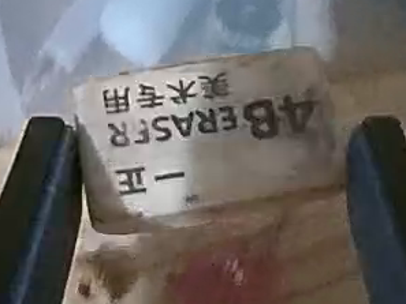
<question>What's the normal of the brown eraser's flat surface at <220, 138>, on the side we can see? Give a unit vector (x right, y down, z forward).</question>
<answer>x=0.04, y=-0.40, z=-0.92</answer>
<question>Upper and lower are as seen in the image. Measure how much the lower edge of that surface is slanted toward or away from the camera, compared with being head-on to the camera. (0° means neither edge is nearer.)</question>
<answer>toward the camera by 24°</answer>
